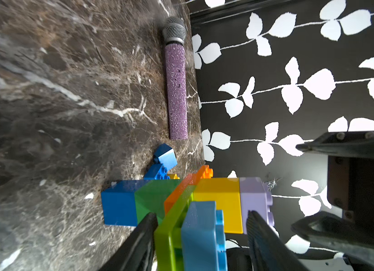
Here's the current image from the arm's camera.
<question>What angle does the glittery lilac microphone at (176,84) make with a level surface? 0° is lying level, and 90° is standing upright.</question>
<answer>3°</answer>
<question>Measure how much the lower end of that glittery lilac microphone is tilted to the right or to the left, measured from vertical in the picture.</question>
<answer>3° to the right</answer>
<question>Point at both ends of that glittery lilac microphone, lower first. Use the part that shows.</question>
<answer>(179,139) and (173,16)</answer>
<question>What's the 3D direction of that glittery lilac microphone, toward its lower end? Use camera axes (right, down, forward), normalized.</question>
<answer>x=0.05, y=1.00, z=0.04</answer>
